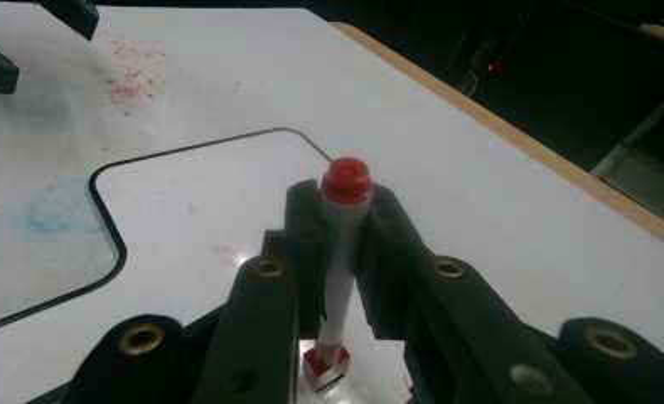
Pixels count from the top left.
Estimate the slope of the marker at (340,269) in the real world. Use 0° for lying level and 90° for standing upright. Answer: 74 degrees
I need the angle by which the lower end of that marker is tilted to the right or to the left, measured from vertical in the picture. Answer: 6 degrees to the left
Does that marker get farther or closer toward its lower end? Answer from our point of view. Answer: farther
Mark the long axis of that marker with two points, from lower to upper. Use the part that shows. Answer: (327,391) and (351,158)
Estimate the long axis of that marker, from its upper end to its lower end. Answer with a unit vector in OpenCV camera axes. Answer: x=-0.06, y=0.85, z=0.52
